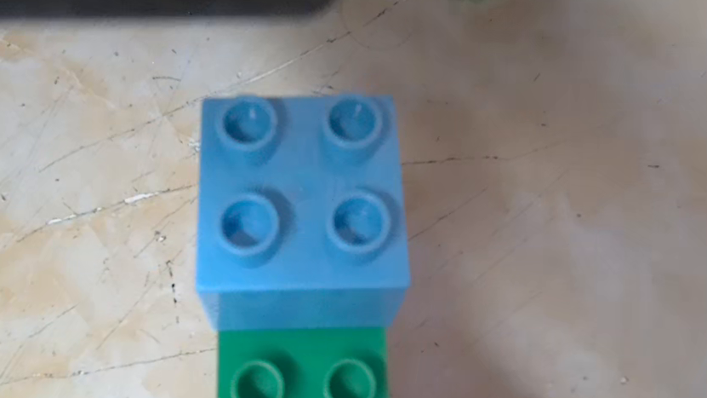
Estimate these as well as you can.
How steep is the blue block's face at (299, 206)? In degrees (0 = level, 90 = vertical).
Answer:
2 degrees
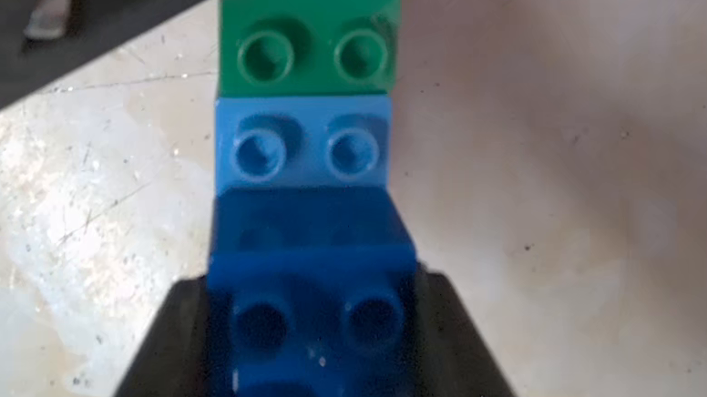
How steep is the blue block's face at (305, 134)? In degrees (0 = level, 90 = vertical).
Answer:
7 degrees
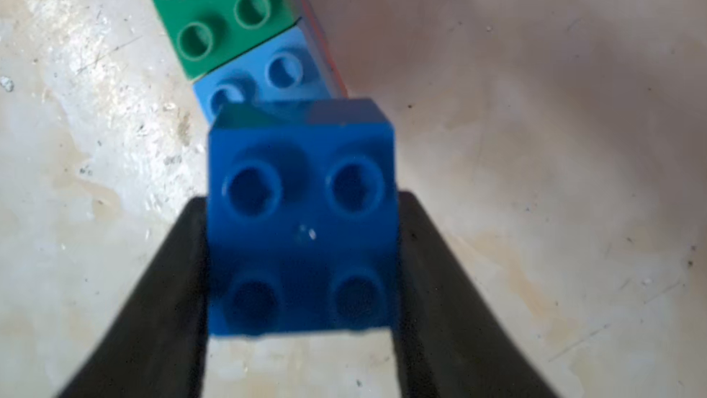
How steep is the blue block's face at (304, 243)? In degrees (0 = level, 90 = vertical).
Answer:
8 degrees
